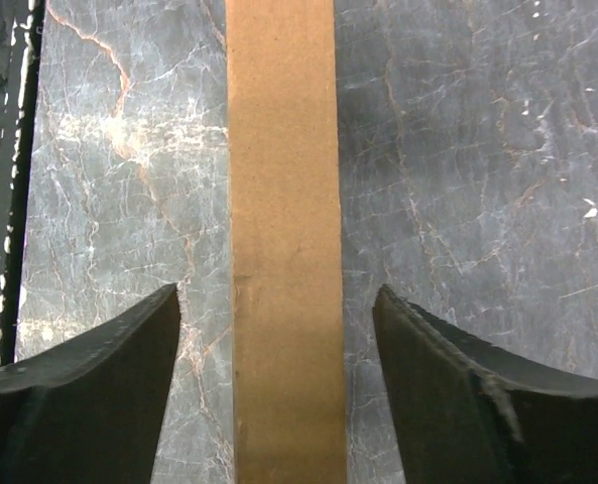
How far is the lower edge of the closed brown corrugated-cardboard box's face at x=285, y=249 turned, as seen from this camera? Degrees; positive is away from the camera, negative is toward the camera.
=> -2
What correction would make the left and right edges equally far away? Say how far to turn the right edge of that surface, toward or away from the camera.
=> Turn it toward the camera by 4 degrees
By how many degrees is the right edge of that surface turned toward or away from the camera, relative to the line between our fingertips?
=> Away by 3 degrees
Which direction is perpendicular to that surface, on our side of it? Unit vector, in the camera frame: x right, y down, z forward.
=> [0.09, -0.05, -0.99]
